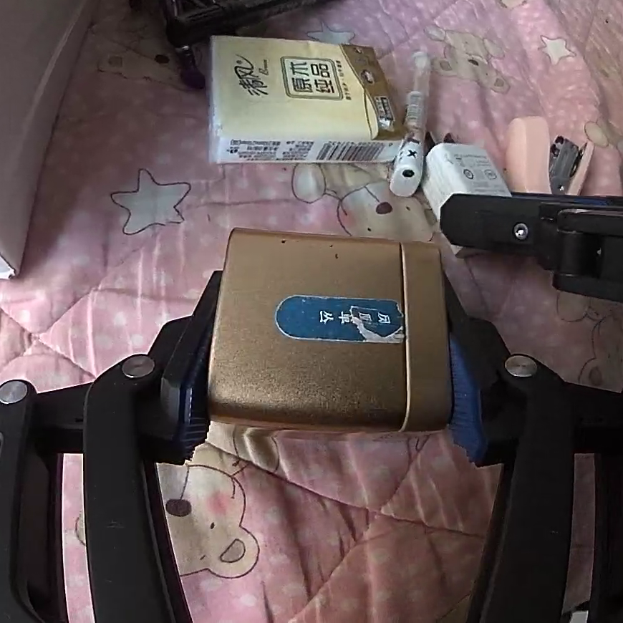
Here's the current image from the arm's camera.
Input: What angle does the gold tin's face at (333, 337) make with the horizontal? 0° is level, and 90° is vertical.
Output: 9°
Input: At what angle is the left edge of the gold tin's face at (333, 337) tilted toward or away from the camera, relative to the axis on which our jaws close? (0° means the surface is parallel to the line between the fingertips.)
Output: toward by 4°
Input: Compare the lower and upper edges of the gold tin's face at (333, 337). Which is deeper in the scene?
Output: upper
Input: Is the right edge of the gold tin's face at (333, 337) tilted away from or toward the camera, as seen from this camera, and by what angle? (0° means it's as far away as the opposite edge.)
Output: away by 6°
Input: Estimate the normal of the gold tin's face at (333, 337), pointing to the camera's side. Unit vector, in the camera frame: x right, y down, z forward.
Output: x=0.06, y=-0.30, z=-0.95
